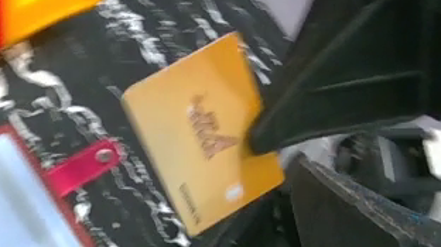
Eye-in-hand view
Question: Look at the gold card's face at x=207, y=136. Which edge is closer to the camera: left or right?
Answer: Left

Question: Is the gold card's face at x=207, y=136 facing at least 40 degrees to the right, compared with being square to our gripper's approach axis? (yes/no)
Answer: No

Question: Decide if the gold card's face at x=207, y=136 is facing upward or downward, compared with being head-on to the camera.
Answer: Down

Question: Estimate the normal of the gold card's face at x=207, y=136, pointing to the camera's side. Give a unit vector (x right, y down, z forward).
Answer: [0.44, 0.39, -0.81]

